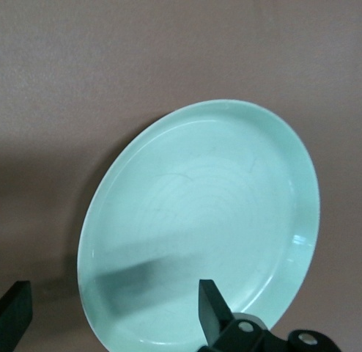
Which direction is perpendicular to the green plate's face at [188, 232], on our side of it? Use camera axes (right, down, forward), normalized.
[0.51, 0.16, -0.85]
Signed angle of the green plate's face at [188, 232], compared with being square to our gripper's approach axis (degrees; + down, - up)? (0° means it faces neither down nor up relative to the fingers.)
6
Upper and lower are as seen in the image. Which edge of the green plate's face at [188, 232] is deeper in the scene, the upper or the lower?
lower
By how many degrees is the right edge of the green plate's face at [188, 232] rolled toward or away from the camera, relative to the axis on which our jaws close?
away by 21°
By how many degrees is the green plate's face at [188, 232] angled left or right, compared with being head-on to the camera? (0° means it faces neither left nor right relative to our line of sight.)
right by 33°
